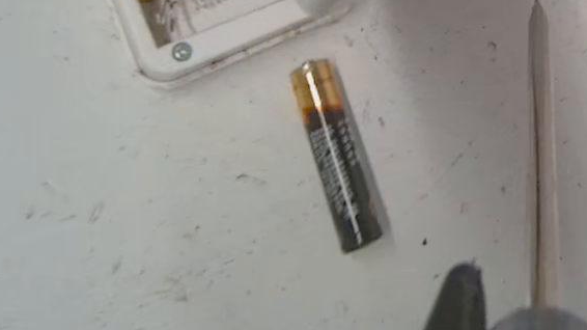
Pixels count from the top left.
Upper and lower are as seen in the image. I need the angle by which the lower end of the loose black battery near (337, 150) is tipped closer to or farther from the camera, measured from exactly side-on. 5 deg farther
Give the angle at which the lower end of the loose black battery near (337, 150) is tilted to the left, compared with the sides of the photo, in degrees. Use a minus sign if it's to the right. -16
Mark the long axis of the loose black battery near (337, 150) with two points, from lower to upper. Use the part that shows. (366, 247) and (311, 59)
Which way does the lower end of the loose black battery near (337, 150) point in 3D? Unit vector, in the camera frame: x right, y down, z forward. [0.33, 0.94, 0.07]
